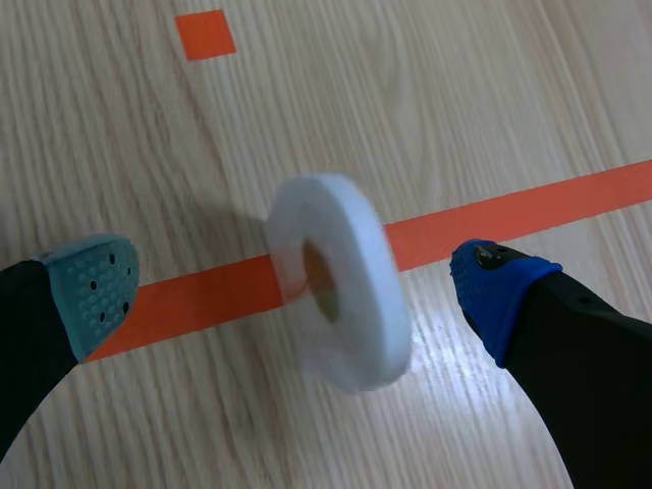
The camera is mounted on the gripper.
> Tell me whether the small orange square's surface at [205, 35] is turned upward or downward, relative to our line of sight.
up
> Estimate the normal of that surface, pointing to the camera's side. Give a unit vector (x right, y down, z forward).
(0.23, -0.16, -0.96)
